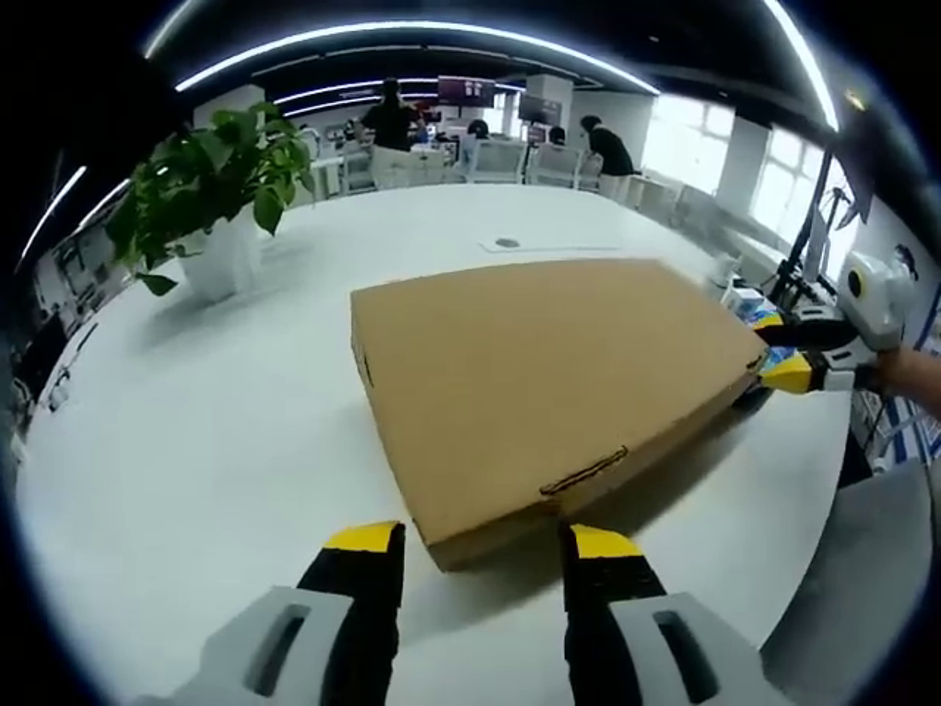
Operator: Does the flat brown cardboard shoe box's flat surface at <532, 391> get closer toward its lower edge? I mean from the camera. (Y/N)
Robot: Y
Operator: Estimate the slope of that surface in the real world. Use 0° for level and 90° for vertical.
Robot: 1°
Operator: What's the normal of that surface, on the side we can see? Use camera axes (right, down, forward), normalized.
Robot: (0.03, -0.75, -0.67)
